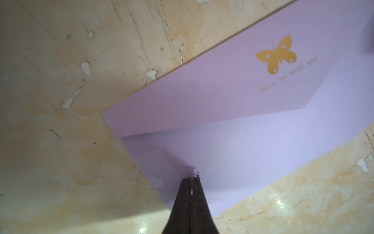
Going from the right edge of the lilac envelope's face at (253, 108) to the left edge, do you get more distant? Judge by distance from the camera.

No.

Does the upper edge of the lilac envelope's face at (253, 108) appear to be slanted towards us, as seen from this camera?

Yes.

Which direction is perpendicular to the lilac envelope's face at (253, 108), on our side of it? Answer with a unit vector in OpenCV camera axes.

[0.15, 0.27, -0.95]

